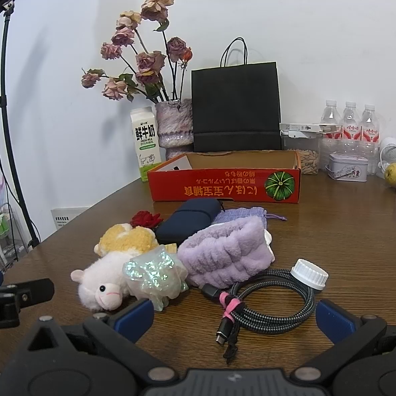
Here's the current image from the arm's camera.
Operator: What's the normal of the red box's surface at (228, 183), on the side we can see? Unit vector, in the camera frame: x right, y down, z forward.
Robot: [-0.33, 0.38, -0.86]
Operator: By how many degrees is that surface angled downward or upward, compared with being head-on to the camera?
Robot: 20° downward
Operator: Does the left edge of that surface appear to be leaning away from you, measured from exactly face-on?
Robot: yep
